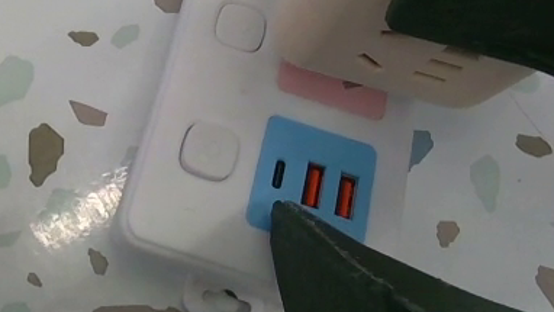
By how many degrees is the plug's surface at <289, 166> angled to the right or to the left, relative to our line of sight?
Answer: 21 deg to the right
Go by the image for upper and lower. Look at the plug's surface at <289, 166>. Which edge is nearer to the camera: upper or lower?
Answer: The lower edge
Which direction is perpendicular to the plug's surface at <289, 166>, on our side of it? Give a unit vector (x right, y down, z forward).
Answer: [0.34, -0.25, -0.91]
